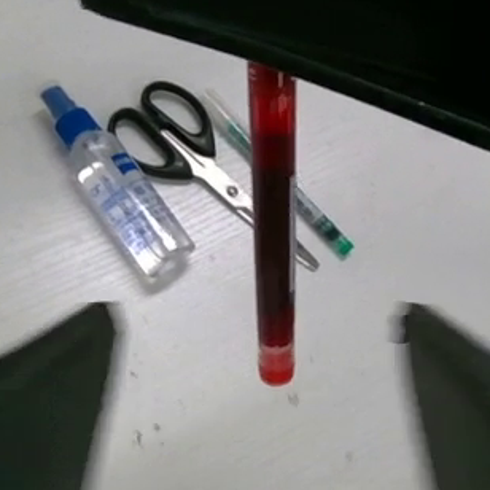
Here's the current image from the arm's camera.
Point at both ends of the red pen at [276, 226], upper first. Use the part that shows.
[274, 63] and [277, 385]
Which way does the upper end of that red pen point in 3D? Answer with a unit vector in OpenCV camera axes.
(-0.04, -0.81, -0.58)
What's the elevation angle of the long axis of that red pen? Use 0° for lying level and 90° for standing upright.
53°
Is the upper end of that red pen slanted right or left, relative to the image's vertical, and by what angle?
left by 1°
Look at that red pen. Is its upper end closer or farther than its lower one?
closer
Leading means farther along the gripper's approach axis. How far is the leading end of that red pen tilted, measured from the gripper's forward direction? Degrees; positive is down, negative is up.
-75
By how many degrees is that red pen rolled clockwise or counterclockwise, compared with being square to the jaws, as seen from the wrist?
0°
